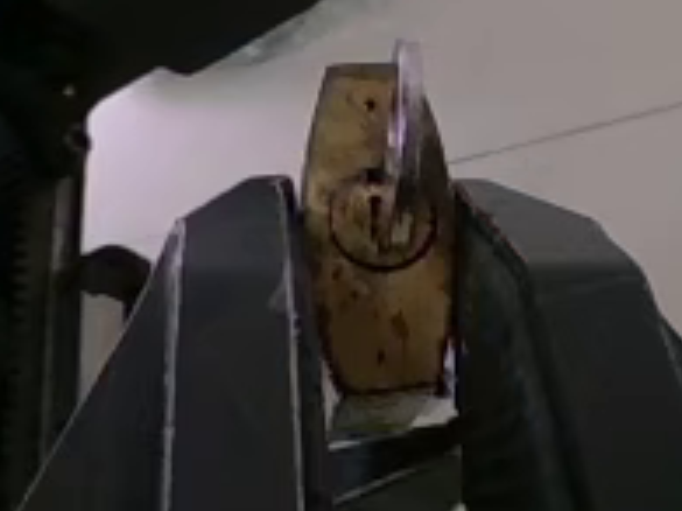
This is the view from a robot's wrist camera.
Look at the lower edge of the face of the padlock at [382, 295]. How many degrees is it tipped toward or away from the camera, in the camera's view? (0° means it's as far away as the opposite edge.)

14 degrees away

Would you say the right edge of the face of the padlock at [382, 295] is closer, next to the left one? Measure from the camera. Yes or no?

No

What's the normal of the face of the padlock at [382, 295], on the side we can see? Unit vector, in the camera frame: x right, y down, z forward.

[0.24, 0.21, -0.95]

